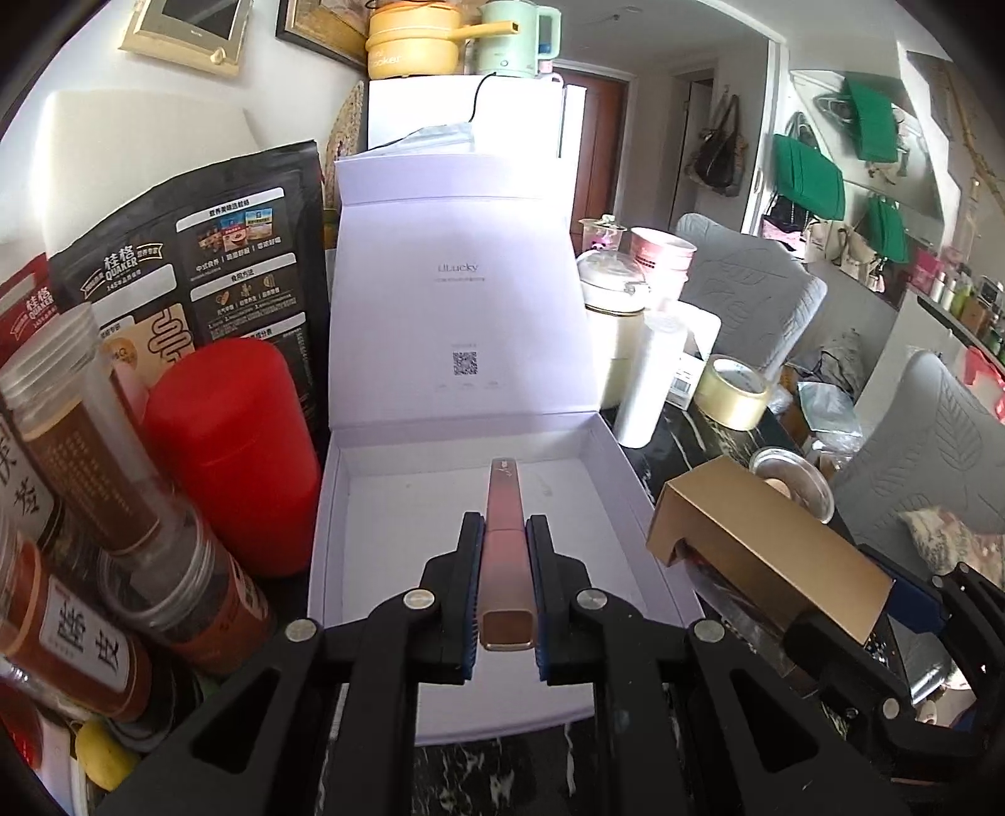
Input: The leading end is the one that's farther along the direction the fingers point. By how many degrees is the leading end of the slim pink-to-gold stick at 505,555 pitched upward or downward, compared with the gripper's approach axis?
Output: 1° up
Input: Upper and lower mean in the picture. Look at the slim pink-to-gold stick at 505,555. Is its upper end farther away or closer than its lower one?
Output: farther away
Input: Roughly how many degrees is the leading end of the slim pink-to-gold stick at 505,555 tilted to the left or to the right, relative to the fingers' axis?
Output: 0°
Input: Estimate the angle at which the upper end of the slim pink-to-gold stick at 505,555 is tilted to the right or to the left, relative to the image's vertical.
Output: 1° left
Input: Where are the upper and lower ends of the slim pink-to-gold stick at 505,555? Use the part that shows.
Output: 503,458 and 507,650
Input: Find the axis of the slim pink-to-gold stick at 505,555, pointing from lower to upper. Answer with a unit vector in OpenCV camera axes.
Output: [-0.01, -0.23, 0.97]
